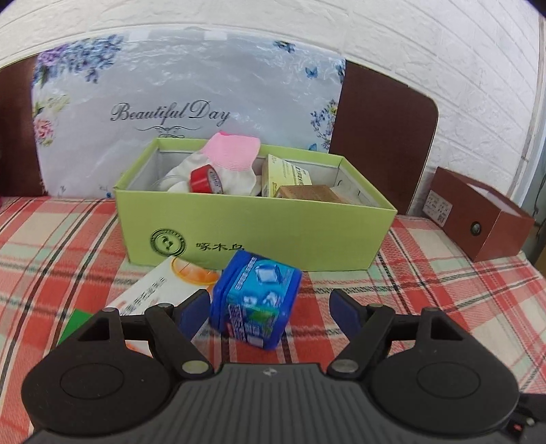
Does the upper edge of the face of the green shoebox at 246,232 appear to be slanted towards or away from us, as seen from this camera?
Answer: towards us
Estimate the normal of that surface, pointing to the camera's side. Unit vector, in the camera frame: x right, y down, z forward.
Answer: (0.15, 0.59, -0.80)
